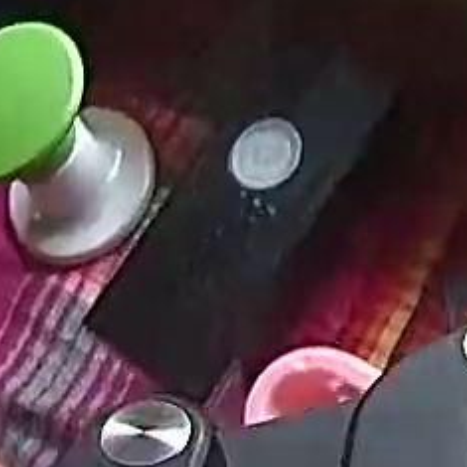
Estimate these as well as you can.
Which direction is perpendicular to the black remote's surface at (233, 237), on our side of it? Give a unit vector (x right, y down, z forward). [-0.41, -0.43, -0.81]
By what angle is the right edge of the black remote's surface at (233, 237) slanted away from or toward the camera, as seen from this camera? Toward the camera by 27°.
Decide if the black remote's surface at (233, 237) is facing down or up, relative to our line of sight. Up.
